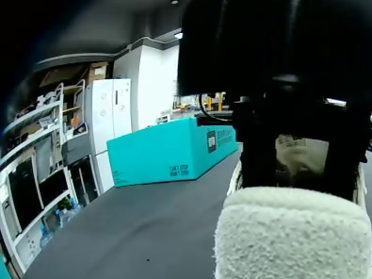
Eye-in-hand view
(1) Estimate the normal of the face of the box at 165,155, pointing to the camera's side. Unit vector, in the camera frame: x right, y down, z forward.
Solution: x=-0.49, y=0.14, z=-0.86
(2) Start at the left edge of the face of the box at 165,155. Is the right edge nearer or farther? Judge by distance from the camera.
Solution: nearer
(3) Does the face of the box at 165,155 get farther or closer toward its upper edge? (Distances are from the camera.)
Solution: closer
